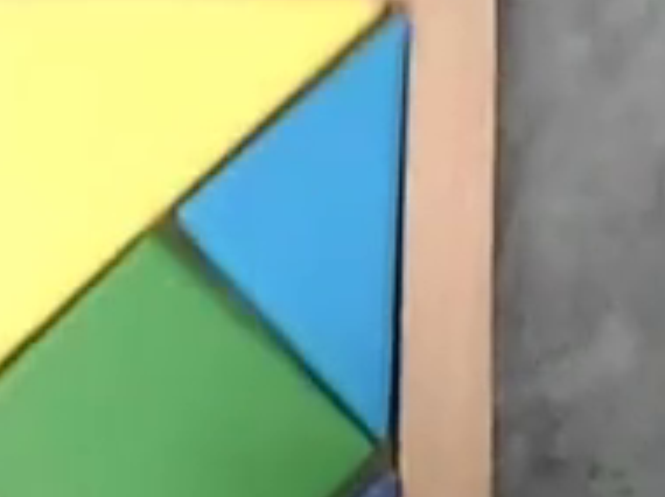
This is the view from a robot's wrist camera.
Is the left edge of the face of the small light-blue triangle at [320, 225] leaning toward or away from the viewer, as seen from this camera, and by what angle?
1° toward the viewer
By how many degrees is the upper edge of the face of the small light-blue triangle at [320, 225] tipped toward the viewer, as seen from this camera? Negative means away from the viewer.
-11
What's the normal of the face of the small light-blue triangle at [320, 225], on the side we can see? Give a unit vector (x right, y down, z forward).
(0.02, -0.18, -0.98)
